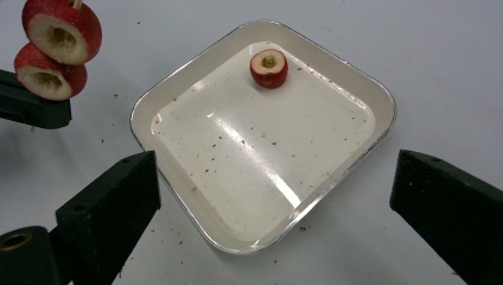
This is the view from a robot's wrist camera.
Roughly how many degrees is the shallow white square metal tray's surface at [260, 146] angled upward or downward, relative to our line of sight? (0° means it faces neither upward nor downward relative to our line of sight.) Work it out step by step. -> Normal (right, down, forward): [-0.16, -0.46, -0.87]
Result: up by 27°
